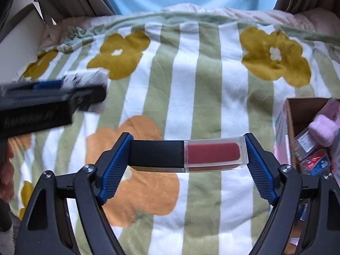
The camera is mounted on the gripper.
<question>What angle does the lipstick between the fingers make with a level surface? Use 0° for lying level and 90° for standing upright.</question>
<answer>1°.</answer>
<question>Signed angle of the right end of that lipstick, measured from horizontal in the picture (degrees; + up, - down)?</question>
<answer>2</answer>
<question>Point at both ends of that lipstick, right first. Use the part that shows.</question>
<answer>column 247, row 152 and column 128, row 155</answer>
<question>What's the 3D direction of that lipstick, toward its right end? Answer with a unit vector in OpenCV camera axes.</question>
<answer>(0.99, -0.03, -0.15)</answer>
